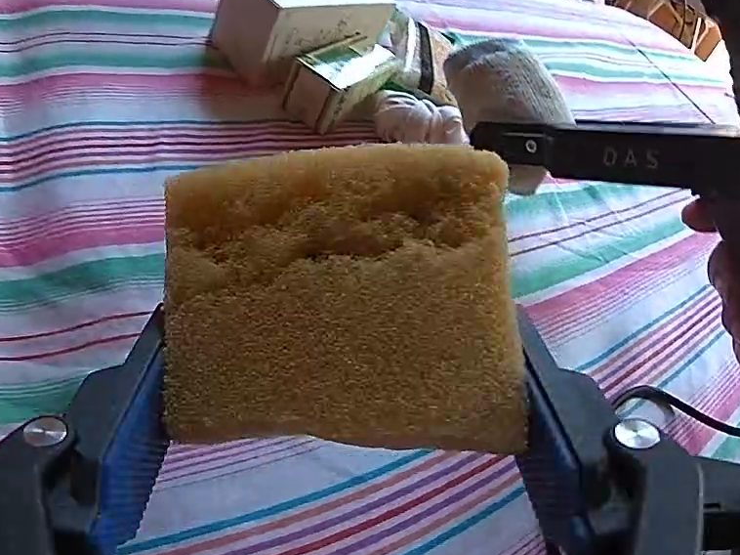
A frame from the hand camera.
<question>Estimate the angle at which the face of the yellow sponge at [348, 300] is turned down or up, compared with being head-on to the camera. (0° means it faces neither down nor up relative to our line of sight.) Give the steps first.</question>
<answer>Normal (right, down, forward): (-0.09, -0.29, -0.95)
Result: up by 15 degrees</answer>
